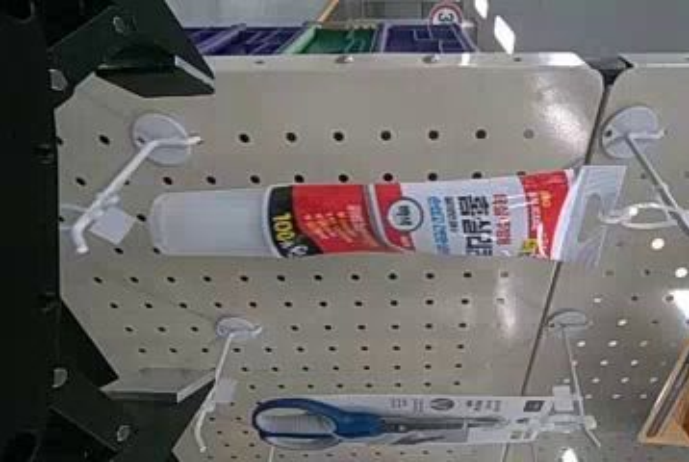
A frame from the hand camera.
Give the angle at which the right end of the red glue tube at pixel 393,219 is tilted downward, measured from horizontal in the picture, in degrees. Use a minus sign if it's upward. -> -1
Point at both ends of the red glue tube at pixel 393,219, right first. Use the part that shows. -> 625,213 and 150,226
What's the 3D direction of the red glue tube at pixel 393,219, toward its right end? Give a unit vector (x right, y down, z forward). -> (0.99, -0.03, -0.16)
